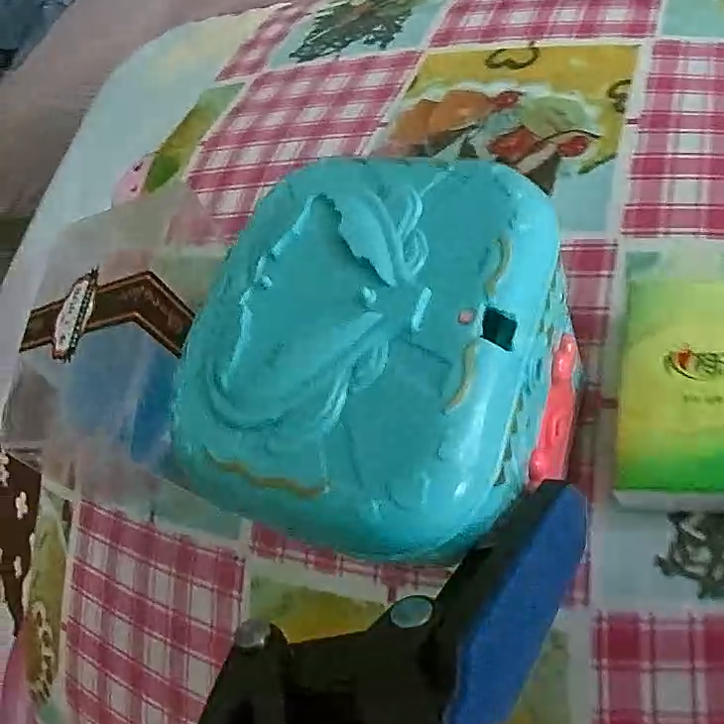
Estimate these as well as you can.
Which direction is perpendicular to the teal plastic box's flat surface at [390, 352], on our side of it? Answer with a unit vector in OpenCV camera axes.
(-0.37, -0.43, -0.82)
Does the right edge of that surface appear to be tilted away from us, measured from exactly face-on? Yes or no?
No.
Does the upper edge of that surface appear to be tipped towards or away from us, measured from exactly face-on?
Away from us.
